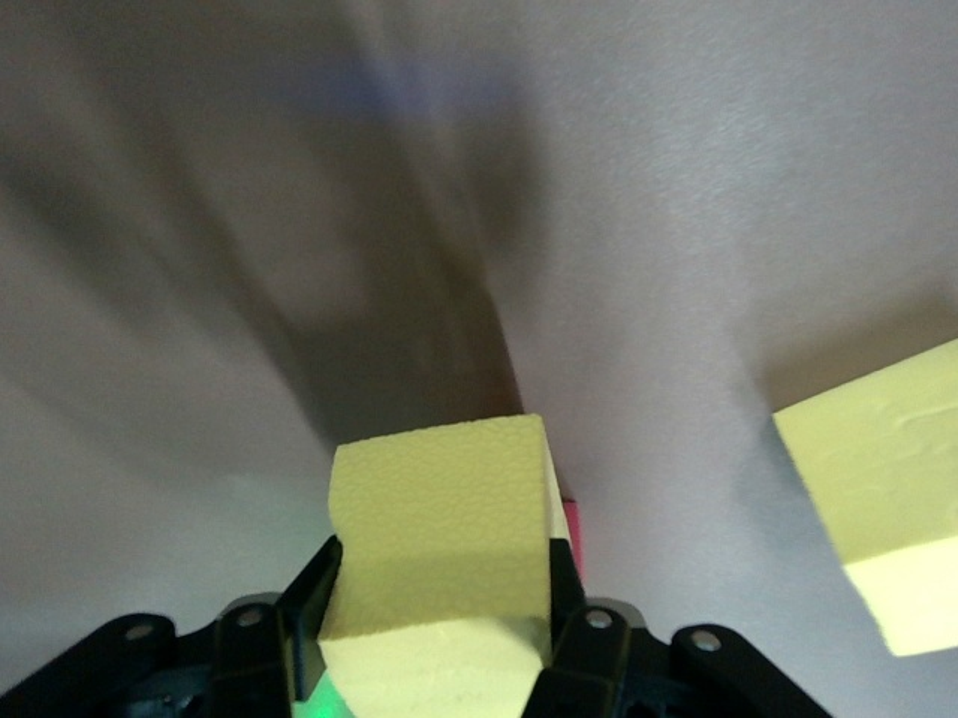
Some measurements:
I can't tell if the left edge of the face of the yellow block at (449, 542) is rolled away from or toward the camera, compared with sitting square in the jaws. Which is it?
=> away
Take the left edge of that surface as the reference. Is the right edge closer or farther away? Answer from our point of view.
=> closer
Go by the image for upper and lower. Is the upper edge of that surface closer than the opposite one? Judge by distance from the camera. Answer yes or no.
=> no
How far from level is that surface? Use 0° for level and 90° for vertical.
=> 85 degrees
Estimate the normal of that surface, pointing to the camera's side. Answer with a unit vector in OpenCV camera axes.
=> (-0.23, -0.72, -0.65)
